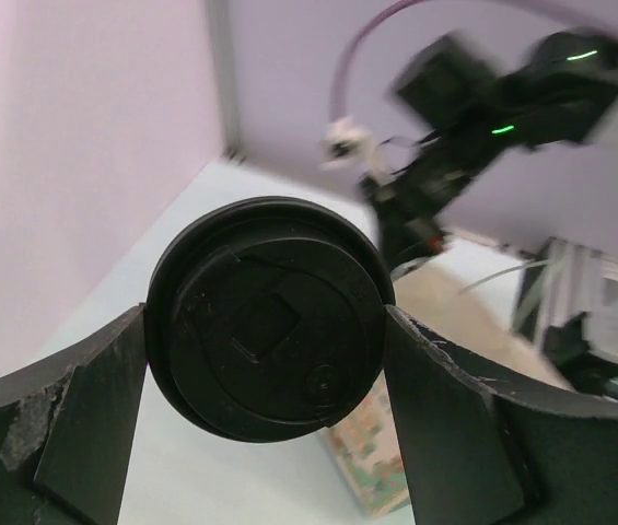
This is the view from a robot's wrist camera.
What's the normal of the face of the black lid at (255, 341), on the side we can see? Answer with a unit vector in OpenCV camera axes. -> x=0.22, y=0.19, z=-0.96
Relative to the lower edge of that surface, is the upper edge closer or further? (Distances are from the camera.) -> Closer.
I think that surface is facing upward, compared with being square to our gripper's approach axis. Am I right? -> Yes.
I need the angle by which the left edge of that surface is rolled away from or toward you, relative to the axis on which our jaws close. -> 8 degrees toward me.
